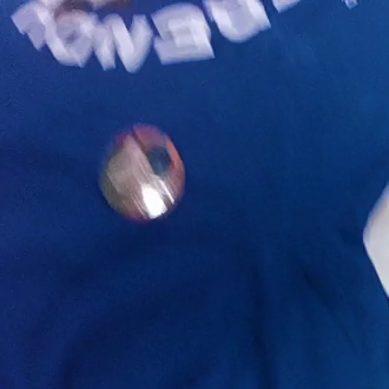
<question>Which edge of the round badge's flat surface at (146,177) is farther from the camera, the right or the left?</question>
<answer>left</answer>
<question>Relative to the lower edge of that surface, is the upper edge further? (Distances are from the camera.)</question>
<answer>yes</answer>
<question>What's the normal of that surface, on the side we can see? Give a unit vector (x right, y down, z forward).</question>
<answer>(-0.12, -0.12, -0.99)</answer>
